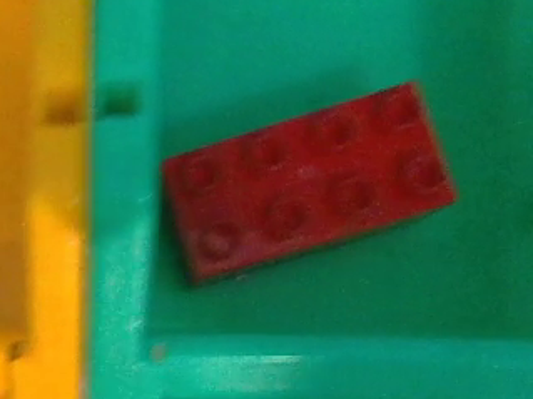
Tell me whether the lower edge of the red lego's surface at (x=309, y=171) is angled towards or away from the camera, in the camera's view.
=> Towards.
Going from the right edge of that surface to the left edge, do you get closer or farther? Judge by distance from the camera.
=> Closer.
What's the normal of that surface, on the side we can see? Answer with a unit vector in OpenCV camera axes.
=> x=0.24, y=-0.26, z=-0.93
